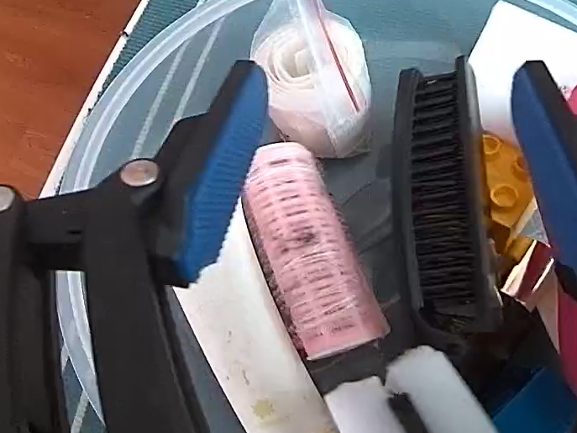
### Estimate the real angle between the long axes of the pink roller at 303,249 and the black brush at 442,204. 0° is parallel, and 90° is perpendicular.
22 degrees

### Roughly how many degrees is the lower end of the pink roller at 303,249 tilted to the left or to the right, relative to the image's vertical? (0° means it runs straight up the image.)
right by 19 degrees

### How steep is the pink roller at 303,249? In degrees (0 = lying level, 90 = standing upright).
3 degrees

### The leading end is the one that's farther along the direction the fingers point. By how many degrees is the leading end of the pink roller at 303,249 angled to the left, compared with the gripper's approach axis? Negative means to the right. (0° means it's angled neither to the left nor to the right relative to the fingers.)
23

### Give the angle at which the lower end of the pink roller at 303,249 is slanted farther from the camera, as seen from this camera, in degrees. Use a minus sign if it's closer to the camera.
-17

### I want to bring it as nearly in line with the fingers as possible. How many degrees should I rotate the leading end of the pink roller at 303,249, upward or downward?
turn it down by 25 degrees

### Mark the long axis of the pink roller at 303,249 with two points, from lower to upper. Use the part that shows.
343,351 and 269,144

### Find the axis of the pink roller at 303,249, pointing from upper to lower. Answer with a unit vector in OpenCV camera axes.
[0.26, 0.90, -0.35]

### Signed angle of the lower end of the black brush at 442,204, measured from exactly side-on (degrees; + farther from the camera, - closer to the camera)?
-17

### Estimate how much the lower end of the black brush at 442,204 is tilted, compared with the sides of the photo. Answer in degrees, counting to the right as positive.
3

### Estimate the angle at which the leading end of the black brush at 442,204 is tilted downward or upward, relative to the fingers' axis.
up by 29 degrees

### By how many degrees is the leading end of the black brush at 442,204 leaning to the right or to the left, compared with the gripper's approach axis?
0 degrees

